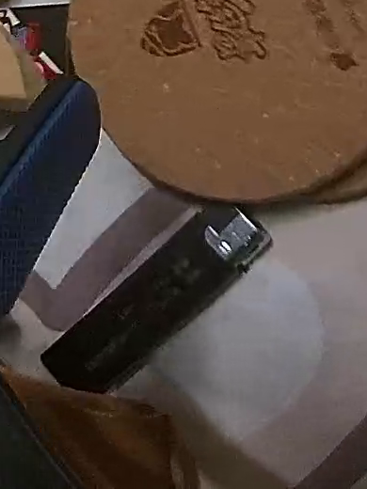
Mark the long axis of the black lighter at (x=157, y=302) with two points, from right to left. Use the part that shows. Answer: (x=252, y=212) and (x=61, y=385)
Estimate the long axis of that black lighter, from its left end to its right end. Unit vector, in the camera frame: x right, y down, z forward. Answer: (0.69, -0.69, -0.22)
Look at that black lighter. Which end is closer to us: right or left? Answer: the right end
